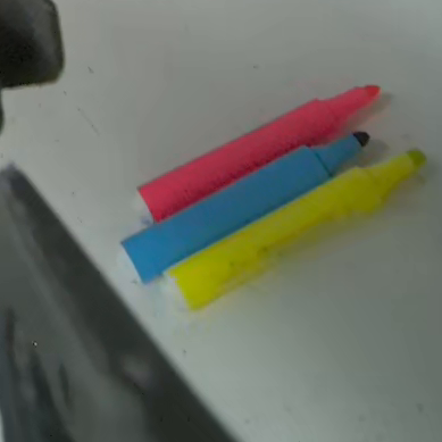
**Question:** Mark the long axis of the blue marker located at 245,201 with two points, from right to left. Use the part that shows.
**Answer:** 368,136 and 131,261

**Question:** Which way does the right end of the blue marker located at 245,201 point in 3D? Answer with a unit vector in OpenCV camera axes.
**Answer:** x=0.84, y=-0.50, z=0.20

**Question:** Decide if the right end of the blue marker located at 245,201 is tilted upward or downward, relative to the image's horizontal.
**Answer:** Up

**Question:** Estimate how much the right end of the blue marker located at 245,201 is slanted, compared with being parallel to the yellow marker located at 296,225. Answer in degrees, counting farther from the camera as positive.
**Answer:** 0

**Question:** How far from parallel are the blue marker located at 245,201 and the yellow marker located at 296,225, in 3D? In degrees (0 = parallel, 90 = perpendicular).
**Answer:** 1 degree

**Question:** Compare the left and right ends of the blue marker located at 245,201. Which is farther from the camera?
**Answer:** Right

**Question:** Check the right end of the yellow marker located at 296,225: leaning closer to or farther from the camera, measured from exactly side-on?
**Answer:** Farther

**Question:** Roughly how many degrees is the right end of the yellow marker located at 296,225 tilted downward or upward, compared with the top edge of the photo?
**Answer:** 29 degrees up

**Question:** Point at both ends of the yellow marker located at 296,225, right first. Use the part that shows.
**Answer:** 424,155 and 177,290

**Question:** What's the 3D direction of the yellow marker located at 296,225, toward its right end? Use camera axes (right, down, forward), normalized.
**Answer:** x=0.84, y=-0.51, z=0.20

